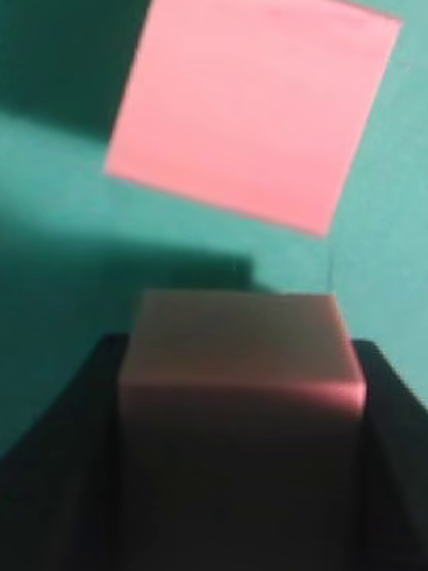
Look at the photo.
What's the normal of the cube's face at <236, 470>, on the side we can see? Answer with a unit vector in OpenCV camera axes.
(-0.01, 0.41, -0.91)
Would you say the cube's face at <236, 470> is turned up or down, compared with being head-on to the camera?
down
